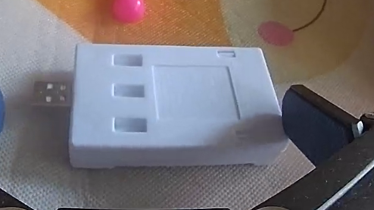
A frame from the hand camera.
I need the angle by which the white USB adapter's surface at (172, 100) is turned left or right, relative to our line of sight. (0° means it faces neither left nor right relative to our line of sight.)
7° right
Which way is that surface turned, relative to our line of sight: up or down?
up
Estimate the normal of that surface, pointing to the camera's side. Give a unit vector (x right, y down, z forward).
(0.13, -0.57, -0.81)
